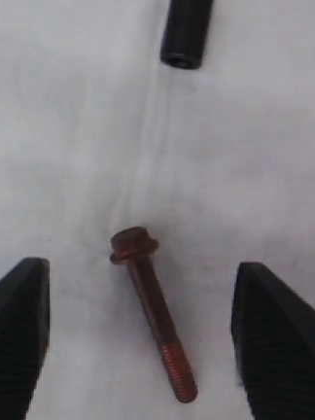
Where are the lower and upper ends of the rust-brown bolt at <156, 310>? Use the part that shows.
<189, 402> and <126, 229>

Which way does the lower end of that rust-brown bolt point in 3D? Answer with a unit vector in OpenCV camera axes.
[0.32, 0.91, 0.27]

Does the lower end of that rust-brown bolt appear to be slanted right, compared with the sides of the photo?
Yes

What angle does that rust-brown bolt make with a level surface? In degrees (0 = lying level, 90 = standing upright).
8 degrees

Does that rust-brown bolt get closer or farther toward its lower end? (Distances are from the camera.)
Farther

